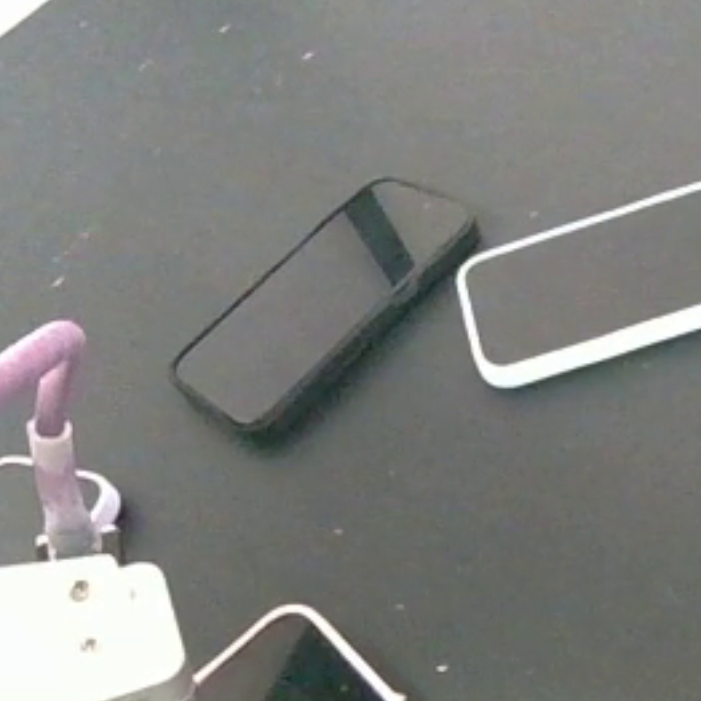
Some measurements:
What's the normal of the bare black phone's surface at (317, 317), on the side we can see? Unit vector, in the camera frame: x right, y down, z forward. (-0.38, -0.65, -0.66)
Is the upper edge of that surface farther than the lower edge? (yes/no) yes
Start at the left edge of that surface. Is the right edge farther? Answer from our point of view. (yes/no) no
